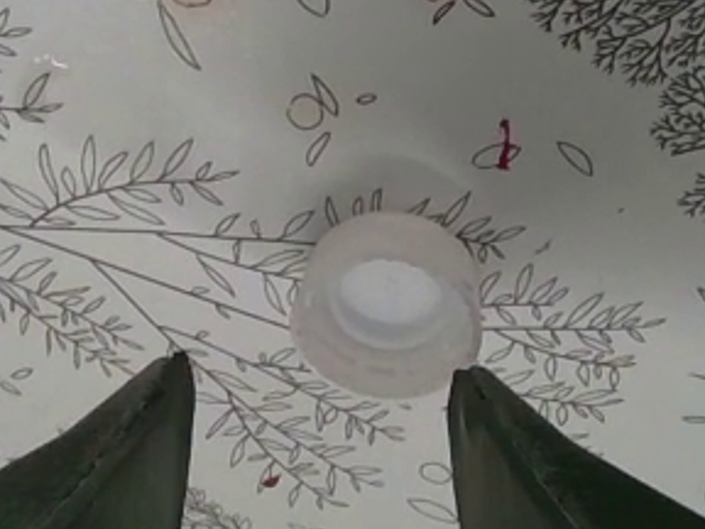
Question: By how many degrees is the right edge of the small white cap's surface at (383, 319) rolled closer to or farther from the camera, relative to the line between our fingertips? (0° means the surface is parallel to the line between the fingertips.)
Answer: 2 deg closer

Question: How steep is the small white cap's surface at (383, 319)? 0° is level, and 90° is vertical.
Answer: 22 deg

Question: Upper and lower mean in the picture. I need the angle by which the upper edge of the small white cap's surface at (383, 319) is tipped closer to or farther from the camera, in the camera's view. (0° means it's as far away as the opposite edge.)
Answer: 17 deg closer

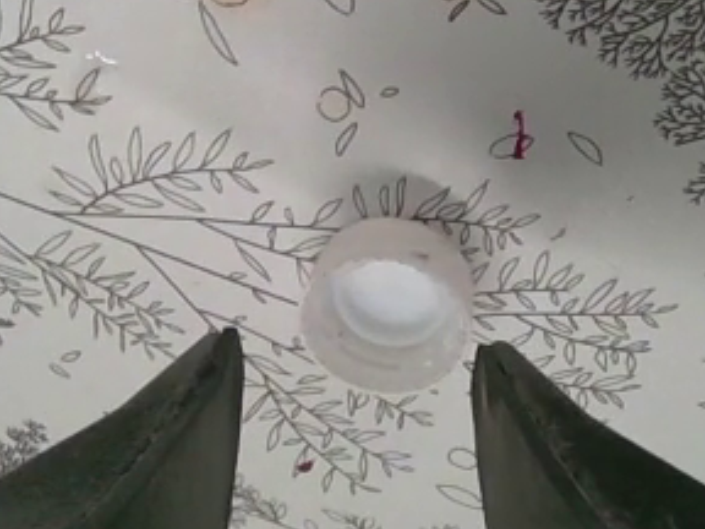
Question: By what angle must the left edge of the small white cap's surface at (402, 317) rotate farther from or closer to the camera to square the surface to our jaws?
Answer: turn it 7 deg closer to the camera

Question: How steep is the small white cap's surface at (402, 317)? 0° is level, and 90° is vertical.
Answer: 8 deg

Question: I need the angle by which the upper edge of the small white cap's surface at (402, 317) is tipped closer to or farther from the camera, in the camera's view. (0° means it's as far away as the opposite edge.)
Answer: 29 deg closer

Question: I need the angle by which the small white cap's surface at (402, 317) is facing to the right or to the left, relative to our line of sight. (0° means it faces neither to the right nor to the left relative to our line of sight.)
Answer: 6 deg left

